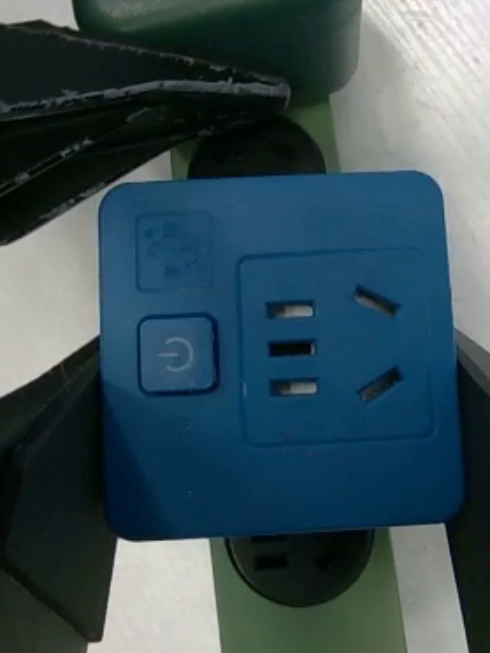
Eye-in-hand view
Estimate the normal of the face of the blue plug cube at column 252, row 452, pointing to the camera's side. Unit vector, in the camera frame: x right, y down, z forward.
x=-0.06, y=-0.04, z=-1.00
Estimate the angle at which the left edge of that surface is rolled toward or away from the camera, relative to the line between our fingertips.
0°
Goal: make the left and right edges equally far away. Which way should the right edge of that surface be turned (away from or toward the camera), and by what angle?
Turn it away from the camera by 3°
